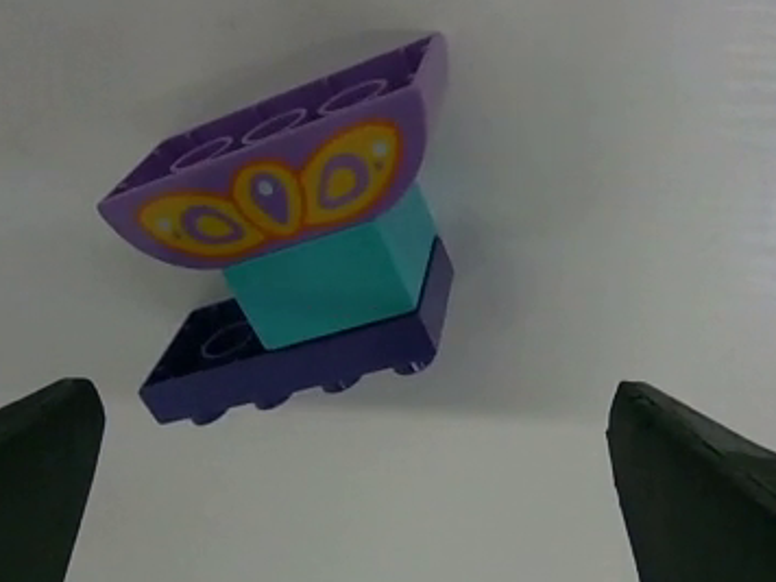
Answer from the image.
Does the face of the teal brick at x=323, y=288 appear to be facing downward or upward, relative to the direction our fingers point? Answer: up
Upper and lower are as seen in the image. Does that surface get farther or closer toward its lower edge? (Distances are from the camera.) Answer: farther
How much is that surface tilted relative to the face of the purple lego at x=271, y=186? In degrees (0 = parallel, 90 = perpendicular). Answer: 1 degree
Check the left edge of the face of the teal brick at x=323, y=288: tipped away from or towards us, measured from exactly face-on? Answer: away
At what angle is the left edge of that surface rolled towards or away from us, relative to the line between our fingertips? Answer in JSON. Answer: {"direction": "away", "degrees": 7}
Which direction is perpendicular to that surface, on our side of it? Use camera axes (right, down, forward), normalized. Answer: (-0.12, 0.51, -0.85)
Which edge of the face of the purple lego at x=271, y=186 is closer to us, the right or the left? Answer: the right edge
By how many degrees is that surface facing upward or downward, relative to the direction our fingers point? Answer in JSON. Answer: {"direction": "up", "degrees": 19}
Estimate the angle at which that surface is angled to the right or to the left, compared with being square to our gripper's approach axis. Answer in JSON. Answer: {"direction": "left", "degrees": 9}
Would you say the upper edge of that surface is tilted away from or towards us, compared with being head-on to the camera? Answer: towards
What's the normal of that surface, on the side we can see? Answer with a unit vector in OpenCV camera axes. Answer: (-0.14, 0.50, -0.85)
